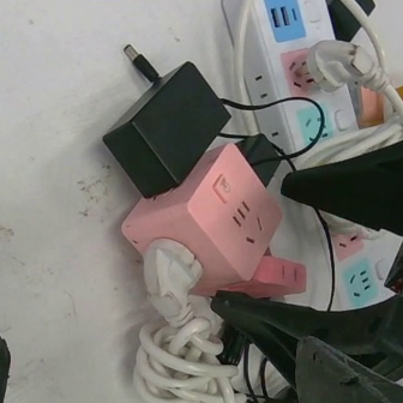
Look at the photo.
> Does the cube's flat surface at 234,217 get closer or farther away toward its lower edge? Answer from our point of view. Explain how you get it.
Normal (right, down, forward): [0.67, -0.21, -0.71]
Result: Closer
